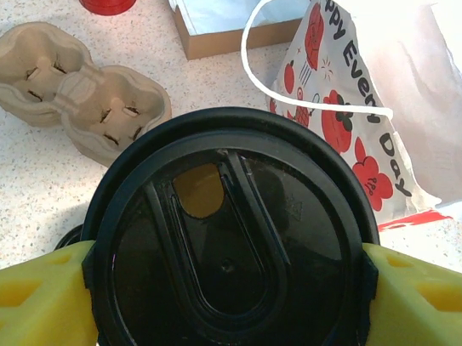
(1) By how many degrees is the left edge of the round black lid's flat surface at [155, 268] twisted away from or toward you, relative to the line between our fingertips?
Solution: toward me by 2 degrees
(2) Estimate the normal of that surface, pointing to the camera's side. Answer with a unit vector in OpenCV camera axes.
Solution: (0.03, 0.03, -1.00)
